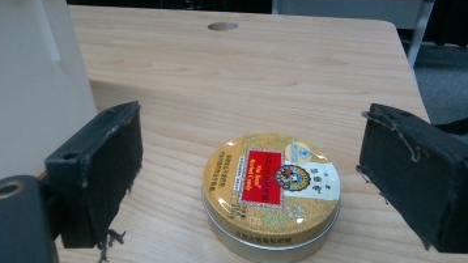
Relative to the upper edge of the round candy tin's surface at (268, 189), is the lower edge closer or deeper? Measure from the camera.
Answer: closer
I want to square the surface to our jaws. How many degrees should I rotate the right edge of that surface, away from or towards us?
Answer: turn it away from us by 4 degrees
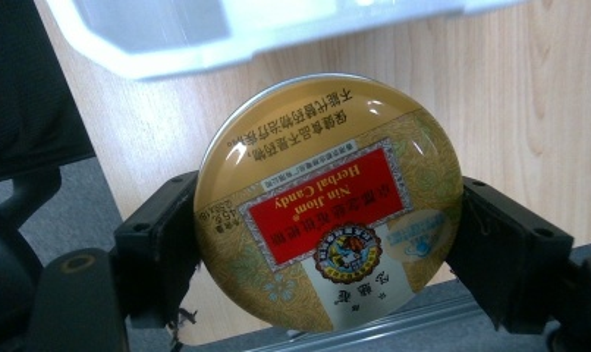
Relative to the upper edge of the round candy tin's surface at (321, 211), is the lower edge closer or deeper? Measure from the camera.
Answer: deeper
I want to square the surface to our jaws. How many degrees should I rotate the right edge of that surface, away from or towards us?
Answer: turn it towards us by 2 degrees
